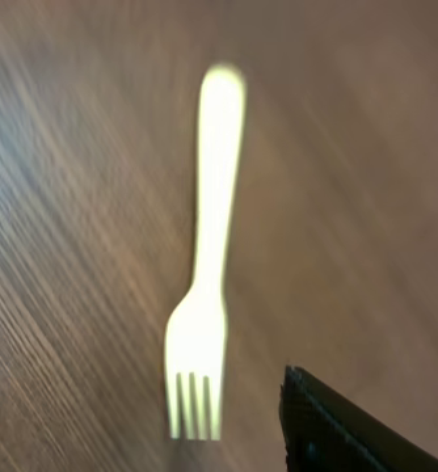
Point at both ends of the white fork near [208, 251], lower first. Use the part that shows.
[189, 440] and [227, 64]

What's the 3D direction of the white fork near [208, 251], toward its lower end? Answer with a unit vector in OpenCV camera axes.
x=-0.09, y=0.96, z=-0.26

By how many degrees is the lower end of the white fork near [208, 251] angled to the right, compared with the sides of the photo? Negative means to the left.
-6

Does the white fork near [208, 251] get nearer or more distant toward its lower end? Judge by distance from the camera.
nearer

